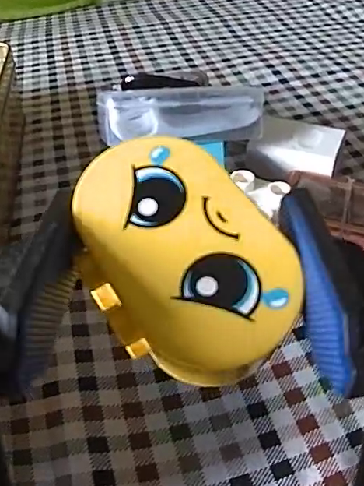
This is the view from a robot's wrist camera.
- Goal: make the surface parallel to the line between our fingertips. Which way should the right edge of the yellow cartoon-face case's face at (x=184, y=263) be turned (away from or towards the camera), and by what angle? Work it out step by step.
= Normal (right, down, forward): [-0.05, -0.39, -0.92]
Line between the fingertips: [1.00, 0.00, 0.02]
Result: Turn it 4° away from the camera
